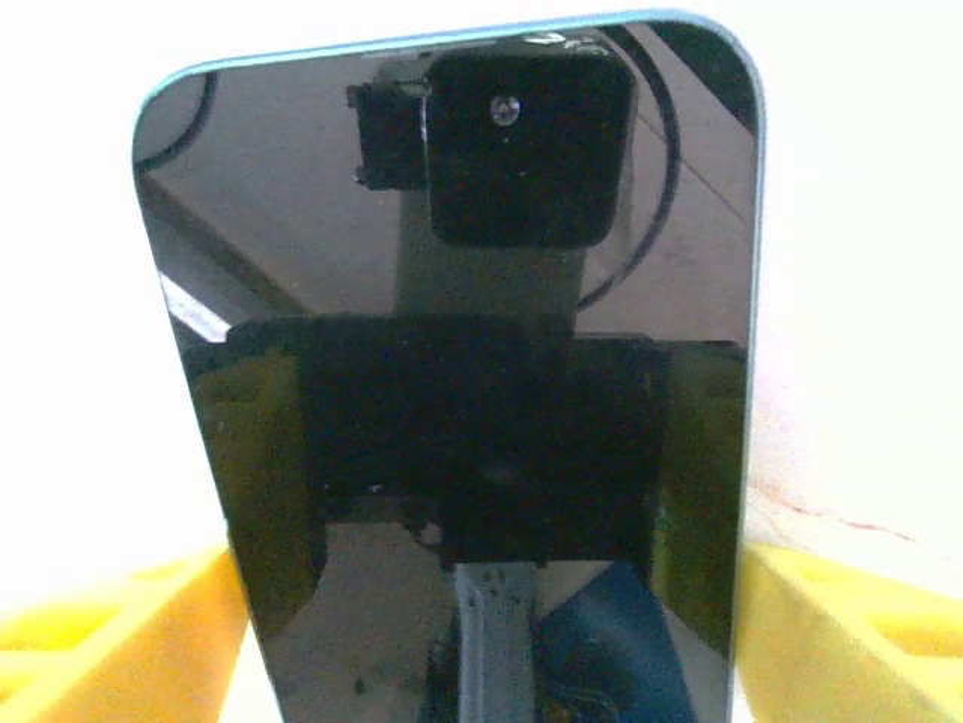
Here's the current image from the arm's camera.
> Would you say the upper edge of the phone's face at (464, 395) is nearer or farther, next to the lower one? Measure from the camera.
Nearer.
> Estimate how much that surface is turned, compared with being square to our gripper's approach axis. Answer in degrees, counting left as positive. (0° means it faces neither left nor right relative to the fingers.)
-1
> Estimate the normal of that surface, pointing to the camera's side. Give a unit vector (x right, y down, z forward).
[0.01, 0.29, -0.96]
